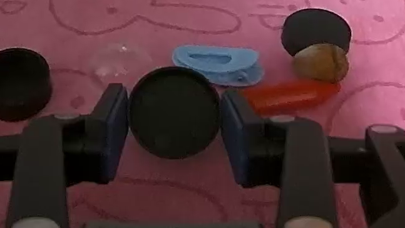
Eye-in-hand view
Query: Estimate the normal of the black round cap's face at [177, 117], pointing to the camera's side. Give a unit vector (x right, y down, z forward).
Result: (-0.01, 0.09, -1.00)
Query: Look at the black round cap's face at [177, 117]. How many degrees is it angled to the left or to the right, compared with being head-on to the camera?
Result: 4 degrees left
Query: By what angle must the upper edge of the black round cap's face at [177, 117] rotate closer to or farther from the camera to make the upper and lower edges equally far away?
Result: turn it 5 degrees farther from the camera
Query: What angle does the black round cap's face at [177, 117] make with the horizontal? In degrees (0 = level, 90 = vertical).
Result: 45 degrees
